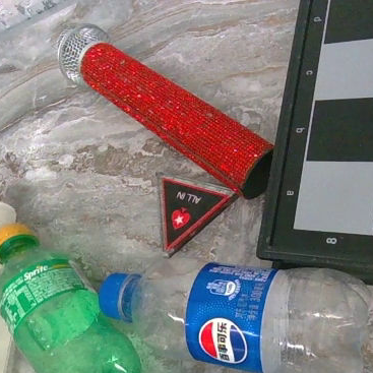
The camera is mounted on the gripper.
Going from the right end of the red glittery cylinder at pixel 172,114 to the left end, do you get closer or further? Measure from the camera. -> further
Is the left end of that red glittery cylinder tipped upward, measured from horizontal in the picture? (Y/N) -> Y
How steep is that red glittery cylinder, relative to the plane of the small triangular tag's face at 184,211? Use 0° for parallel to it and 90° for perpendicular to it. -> 2°
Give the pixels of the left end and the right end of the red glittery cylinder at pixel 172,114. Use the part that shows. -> 60,38 and 271,181
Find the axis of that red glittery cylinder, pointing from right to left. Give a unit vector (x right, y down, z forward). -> (-0.66, -0.51, 0.55)
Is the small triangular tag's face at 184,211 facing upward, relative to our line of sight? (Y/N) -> Y
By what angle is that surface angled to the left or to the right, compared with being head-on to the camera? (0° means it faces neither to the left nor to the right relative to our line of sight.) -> to the left by 27°
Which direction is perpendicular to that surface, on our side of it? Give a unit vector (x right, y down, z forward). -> (-0.42, -0.40, -0.82)
